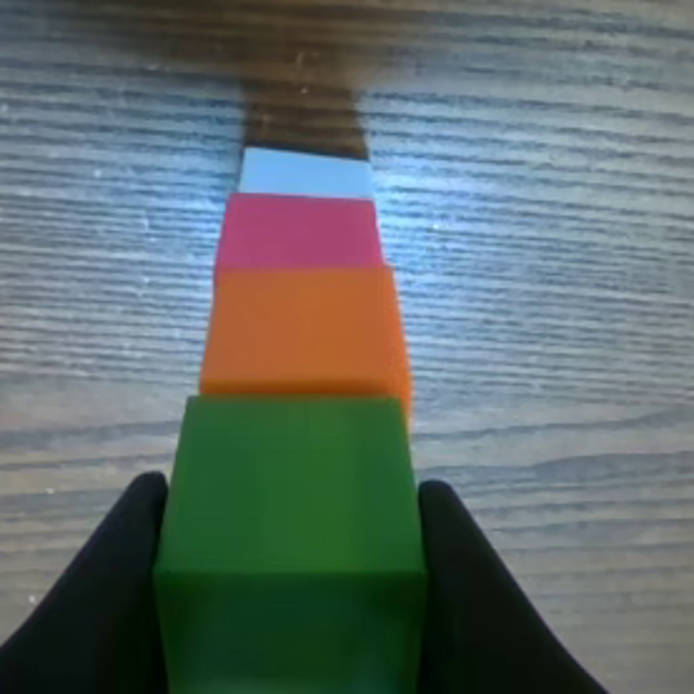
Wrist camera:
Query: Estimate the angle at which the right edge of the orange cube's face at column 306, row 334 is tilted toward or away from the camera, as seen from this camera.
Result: 5° away
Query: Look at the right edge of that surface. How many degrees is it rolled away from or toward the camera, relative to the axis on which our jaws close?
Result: 2° away
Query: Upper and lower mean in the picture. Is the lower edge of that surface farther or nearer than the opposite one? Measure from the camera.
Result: nearer
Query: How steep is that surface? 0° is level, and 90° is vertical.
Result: 86°
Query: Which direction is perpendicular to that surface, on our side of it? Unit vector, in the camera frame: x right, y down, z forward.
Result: (0.08, -0.78, -0.62)
